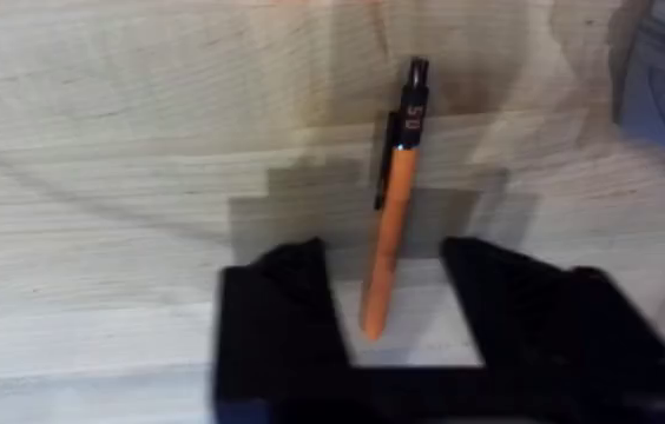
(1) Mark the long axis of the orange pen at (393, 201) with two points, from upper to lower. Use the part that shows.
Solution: (417, 58) and (370, 338)
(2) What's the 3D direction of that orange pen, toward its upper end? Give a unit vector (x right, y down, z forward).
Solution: (0.07, -0.85, -0.53)
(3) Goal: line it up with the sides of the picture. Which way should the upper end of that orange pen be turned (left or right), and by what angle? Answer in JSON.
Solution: {"turn": "left", "degrees": 10}
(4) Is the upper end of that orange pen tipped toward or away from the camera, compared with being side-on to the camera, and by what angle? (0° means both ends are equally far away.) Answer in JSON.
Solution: {"direction": "toward", "degrees": 33}
